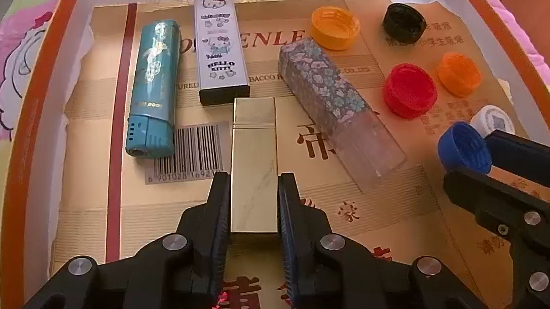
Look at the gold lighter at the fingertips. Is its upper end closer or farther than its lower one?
Farther

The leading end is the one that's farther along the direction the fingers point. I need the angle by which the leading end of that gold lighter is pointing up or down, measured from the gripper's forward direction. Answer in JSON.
{"direction": "up", "degrees": 41}

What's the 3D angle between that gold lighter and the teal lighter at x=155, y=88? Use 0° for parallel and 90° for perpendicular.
7 deg

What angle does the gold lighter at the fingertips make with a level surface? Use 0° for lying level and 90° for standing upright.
1 deg

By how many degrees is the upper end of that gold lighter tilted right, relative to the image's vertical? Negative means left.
2

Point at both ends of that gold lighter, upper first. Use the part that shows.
x=257, y=96 and x=252, y=233

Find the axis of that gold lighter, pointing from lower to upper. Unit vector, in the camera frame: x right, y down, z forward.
(0.00, -0.91, 0.41)

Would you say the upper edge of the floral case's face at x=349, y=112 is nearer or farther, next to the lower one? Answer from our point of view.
Farther

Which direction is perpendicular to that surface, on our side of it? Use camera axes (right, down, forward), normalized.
(0.06, -0.41, -0.91)

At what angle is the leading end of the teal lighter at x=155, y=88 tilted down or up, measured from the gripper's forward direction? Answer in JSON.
{"direction": "up", "degrees": 40}

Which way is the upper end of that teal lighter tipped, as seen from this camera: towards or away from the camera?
Away

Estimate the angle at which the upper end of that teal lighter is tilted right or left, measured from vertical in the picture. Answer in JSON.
{"direction": "right", "degrees": 6}

